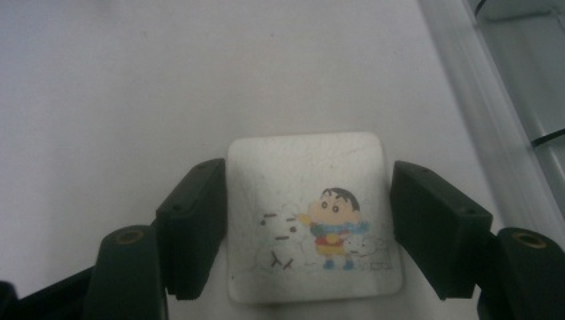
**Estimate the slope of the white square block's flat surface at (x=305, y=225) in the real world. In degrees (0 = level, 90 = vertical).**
1°

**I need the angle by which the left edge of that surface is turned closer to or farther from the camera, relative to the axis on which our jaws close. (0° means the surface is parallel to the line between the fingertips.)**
Farther by 1°

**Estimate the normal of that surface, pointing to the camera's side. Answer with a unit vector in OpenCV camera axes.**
x=-0.01, y=-0.25, z=-0.97

